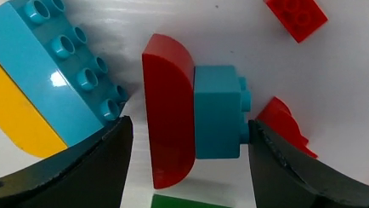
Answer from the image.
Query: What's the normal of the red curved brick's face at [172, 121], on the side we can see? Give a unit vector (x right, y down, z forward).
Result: [-0.08, 0.43, -0.90]
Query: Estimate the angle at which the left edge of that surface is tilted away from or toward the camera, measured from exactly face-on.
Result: away by 7°
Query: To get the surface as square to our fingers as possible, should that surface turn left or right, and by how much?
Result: turn it right by 1°
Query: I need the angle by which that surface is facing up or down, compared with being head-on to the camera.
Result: down by 29°
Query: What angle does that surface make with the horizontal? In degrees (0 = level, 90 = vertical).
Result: 2°
